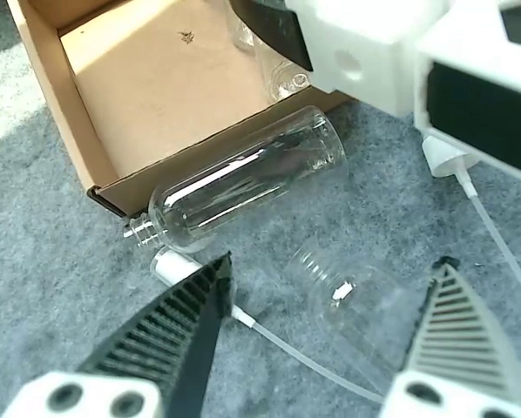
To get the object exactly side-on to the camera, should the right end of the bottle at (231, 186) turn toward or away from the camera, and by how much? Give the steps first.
Ends: right (331, 124); left (132, 248)
Axis, left to right (right, down, forward): x=0.85, y=-0.53, z=0.04
Result: 0 degrees
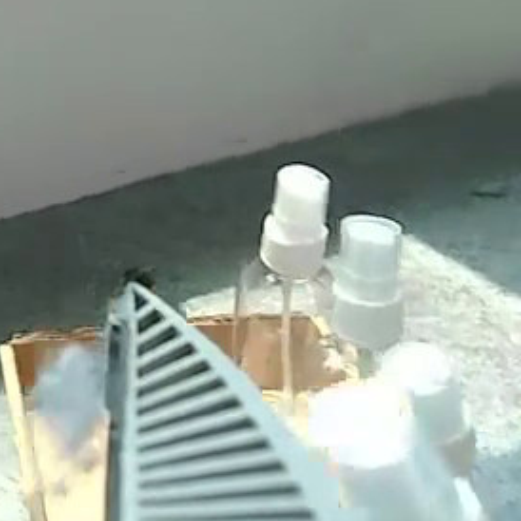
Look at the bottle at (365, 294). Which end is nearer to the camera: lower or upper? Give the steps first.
Ends: upper (371, 215); lower (360, 374)
Axis, lower to upper (right, down, forward): x=0.03, y=-0.86, z=-0.51
Result: upper
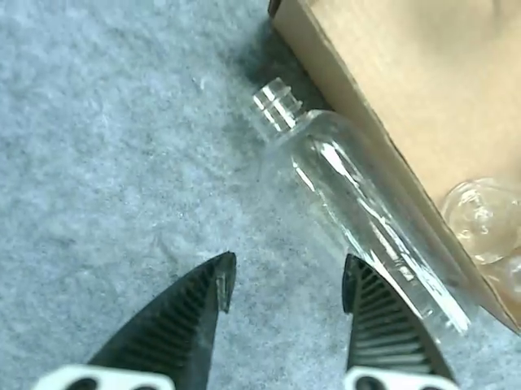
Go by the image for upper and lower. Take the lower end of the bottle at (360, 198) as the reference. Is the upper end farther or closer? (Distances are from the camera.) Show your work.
Ends: upper (263, 86); lower (472, 327)
Axis, lower to upper (right, down, forward): x=-0.67, y=-0.72, z=-0.16
Result: closer
